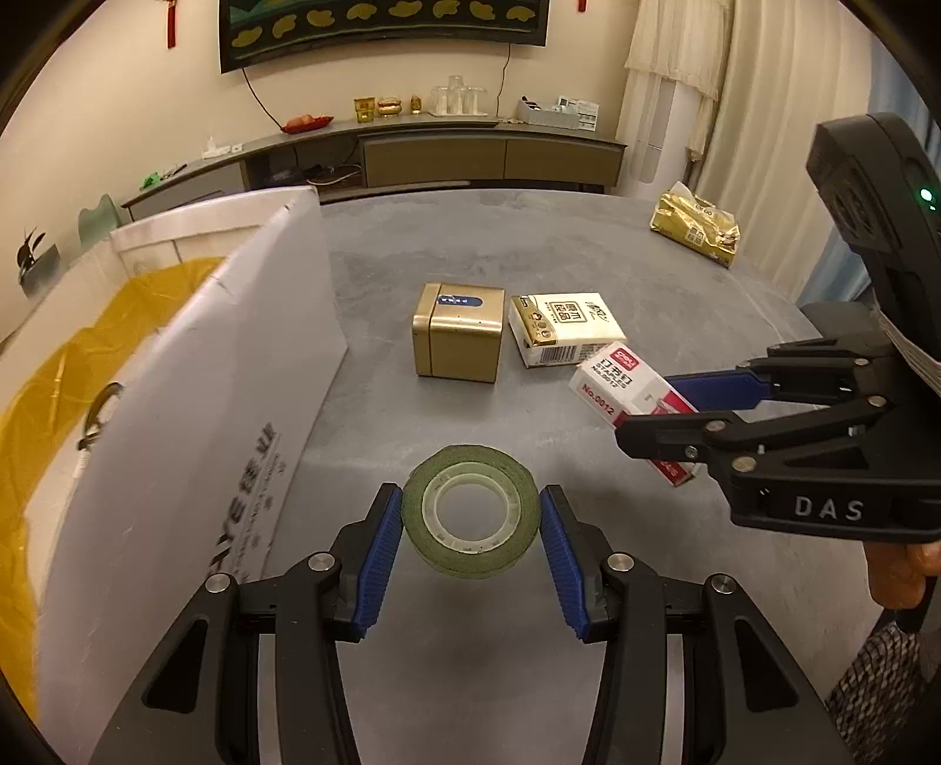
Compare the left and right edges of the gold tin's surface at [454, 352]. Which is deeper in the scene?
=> Left
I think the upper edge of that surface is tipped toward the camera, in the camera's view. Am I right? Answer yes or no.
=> Yes
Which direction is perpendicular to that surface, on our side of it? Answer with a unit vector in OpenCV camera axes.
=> (-0.09, 0.73, -0.68)
